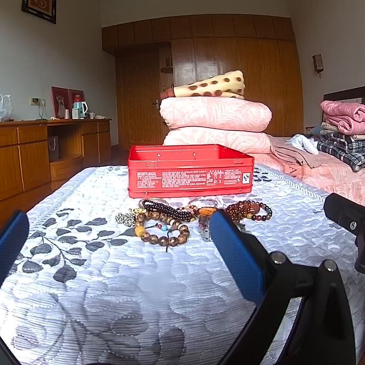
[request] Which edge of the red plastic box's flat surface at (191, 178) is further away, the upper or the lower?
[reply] Lower
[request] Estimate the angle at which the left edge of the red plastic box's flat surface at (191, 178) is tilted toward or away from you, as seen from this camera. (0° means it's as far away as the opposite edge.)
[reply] 13 deg toward
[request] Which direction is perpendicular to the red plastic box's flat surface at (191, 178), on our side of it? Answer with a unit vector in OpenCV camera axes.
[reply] (0.19, 0.26, -0.95)
